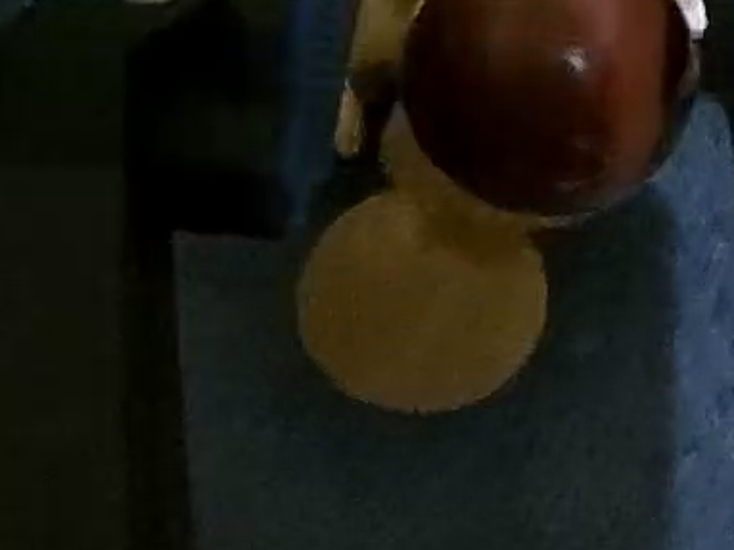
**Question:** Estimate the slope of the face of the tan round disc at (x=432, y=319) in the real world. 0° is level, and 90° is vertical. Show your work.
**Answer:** Normal (right, down, forward): (-0.27, -0.17, -0.95)
Up: (-0.30, -0.22, -0.93)
Result: 4°.

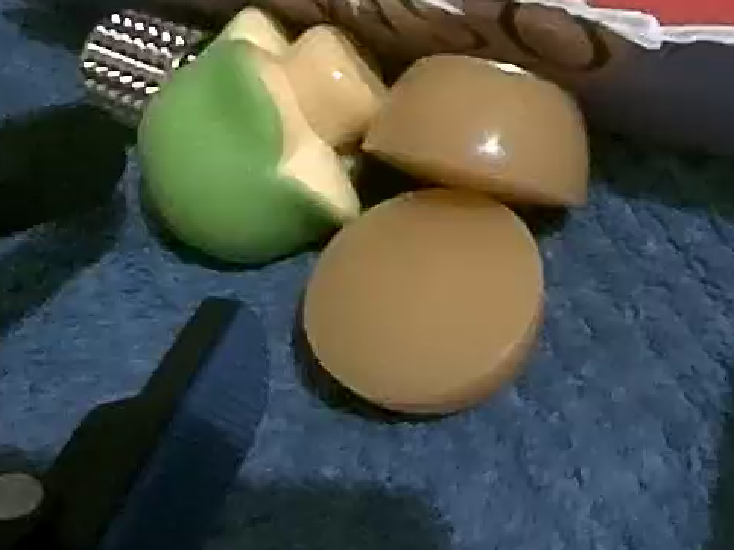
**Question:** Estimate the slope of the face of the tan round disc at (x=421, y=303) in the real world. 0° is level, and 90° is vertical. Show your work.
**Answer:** Normal (right, down, forward): (-0.29, -0.45, -0.84)
Up: (-0.33, -0.53, -0.78)
Result: 6°.

